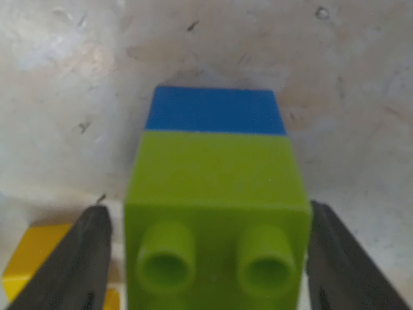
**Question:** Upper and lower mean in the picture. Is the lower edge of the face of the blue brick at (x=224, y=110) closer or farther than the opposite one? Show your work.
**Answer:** Normal (right, down, forward): x=0.03, y=-0.71, z=-0.70
Result: Closer.

